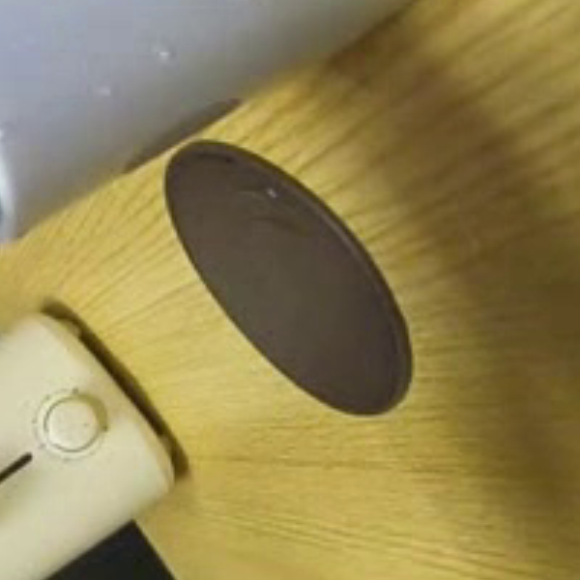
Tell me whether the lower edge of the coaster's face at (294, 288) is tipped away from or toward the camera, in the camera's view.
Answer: away
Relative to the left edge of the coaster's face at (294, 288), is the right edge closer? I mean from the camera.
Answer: yes
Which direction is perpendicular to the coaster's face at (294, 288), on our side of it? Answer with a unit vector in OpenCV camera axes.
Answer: (-0.71, 0.54, -0.44)
